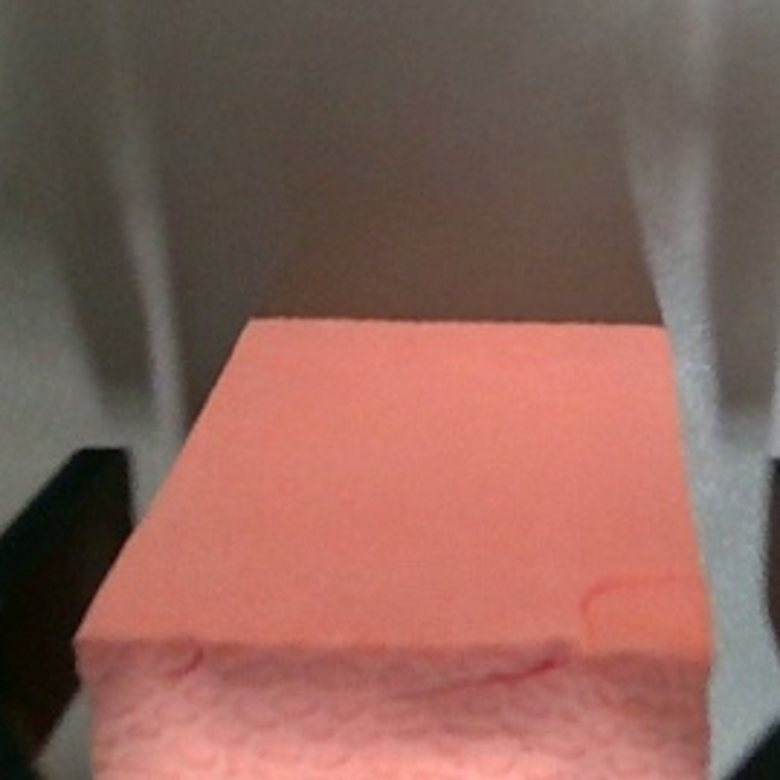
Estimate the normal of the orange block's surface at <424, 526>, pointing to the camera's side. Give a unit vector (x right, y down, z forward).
x=-0.03, y=-0.85, z=-0.52

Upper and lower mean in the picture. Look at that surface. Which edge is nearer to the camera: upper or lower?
Lower.

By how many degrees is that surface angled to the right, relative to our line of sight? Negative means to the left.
-2

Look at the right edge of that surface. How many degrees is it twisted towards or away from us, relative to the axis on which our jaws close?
2 degrees away.

